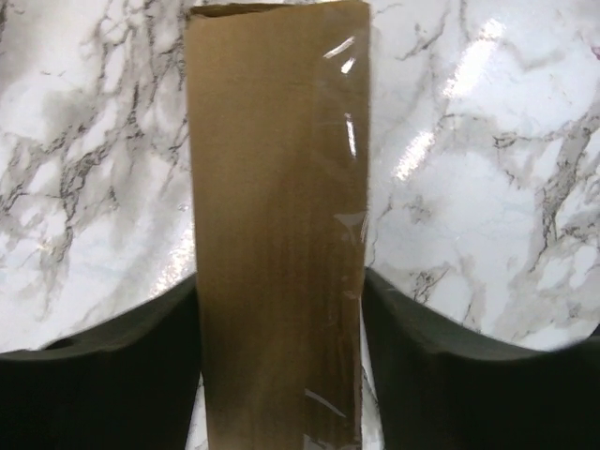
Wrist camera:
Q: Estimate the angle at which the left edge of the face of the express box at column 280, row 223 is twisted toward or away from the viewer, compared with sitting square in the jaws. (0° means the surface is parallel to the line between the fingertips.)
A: Away from the viewer by 4°.
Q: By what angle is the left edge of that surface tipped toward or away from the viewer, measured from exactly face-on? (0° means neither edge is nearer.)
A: Away from the viewer by 8°.
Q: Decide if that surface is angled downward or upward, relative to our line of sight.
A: Downward.
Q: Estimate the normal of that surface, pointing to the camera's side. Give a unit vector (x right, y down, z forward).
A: [-0.08, 0.18, -0.98]
